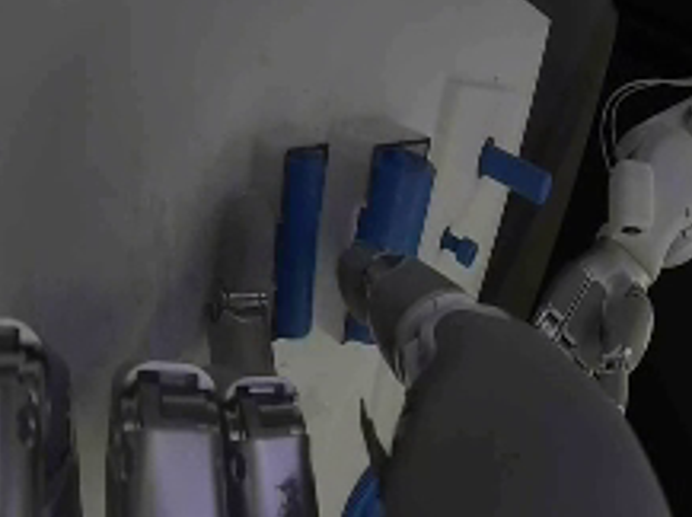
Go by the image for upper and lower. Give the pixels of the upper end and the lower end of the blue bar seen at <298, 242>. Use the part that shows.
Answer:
<306, 145> and <290, 338>
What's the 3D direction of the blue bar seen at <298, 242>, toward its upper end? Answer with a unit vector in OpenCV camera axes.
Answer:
[0.15, -0.91, -0.39]
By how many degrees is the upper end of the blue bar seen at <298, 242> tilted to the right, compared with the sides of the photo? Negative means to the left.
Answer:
5
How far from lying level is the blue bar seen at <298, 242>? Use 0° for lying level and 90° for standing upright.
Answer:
1 degree
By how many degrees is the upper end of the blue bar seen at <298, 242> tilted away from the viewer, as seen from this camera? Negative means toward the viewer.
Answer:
-23
